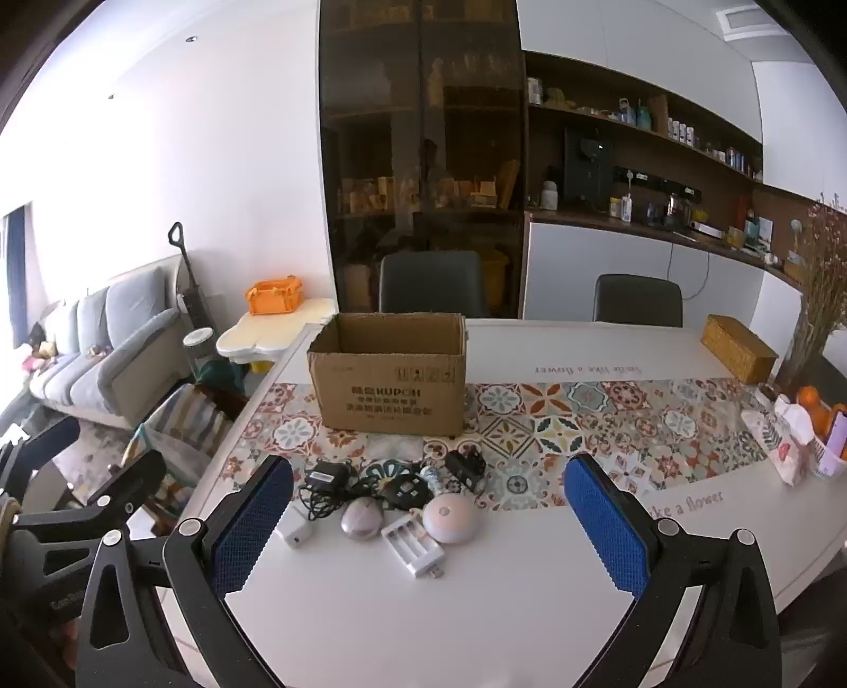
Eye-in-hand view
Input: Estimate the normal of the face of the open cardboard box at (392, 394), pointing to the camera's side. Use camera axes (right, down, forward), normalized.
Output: [-0.11, 0.48, -0.87]
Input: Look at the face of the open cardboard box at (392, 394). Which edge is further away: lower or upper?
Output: Lower.
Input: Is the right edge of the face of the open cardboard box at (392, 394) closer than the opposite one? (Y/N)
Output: Y
